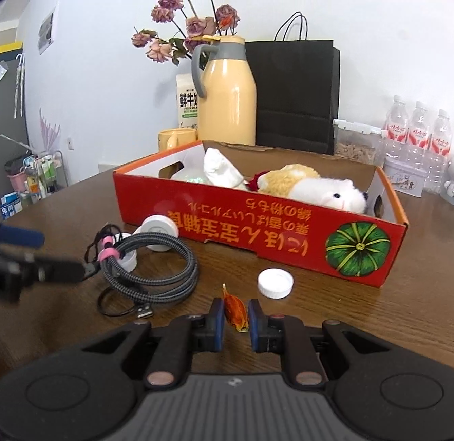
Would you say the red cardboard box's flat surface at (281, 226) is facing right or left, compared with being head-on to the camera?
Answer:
Left.
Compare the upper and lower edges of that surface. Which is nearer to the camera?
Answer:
The upper edge.
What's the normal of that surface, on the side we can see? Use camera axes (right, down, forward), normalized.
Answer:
[-0.42, 0.46, -0.79]
